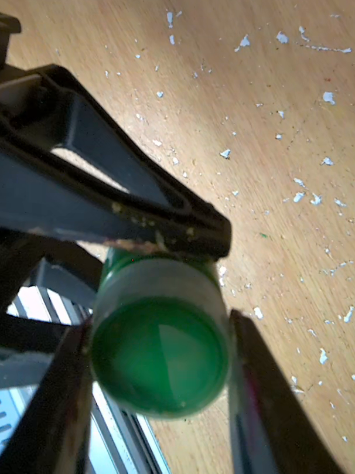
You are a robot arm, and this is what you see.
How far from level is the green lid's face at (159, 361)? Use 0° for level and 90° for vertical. 15 degrees
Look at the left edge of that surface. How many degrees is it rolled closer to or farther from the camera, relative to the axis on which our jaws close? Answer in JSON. {"direction": "farther", "degrees": 3}
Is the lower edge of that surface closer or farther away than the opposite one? farther away
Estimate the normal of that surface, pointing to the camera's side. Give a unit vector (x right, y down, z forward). [0.02, 0.39, -0.92]
